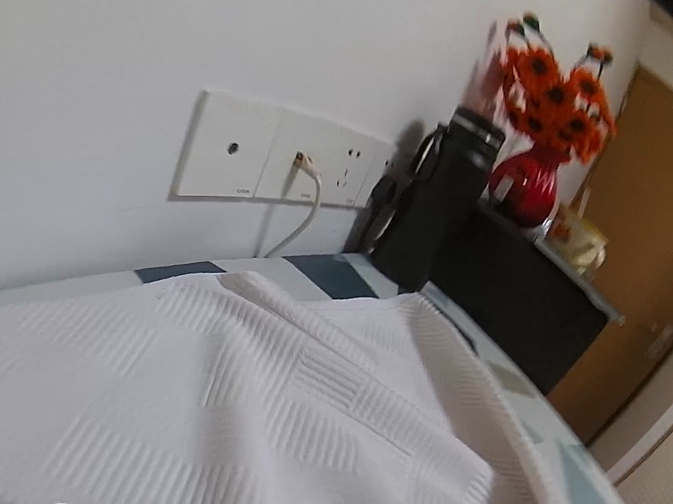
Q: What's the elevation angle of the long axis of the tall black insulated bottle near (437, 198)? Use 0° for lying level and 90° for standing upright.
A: 89 degrees.
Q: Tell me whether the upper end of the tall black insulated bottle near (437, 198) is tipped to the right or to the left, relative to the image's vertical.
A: Right.
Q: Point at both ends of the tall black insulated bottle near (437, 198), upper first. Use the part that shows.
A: (482, 116) and (387, 280)
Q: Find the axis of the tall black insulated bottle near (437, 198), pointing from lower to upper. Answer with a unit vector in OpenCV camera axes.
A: x=0.47, y=-0.83, z=-0.30
